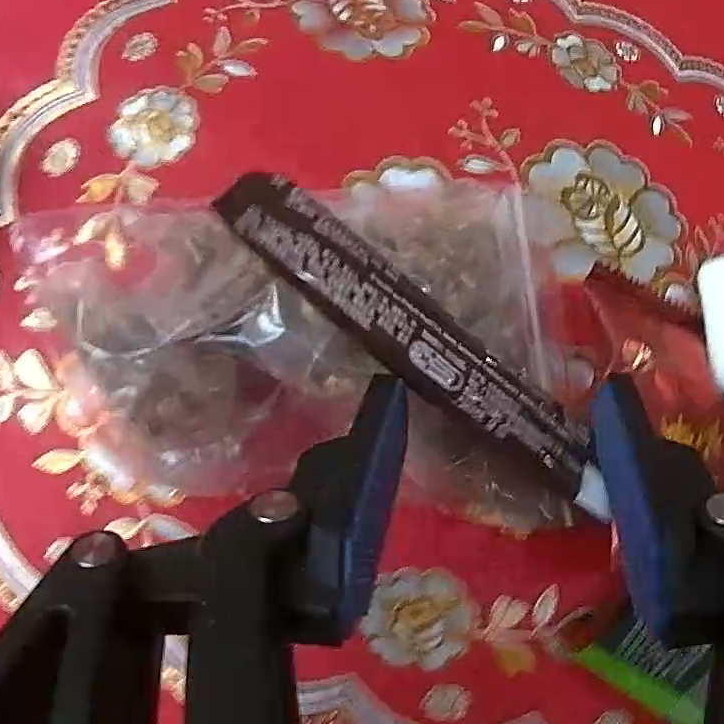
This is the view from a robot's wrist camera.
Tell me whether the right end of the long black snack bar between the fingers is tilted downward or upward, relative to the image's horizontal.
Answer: downward
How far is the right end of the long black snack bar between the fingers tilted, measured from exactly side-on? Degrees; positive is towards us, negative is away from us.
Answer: -3
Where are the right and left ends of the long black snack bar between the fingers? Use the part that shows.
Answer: 594,473 and 230,183
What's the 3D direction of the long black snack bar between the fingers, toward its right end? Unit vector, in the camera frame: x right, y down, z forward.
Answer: [0.78, 0.62, 0.01]
